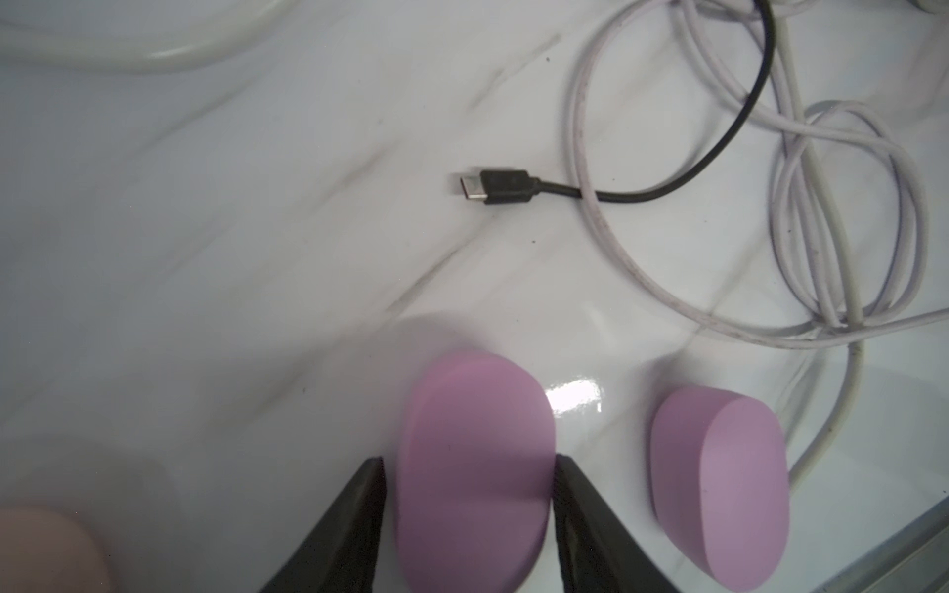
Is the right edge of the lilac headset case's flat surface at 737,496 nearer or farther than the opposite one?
Farther.
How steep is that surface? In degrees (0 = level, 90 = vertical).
2°.
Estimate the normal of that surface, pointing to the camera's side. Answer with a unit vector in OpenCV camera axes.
(0.30, -0.03, -0.95)
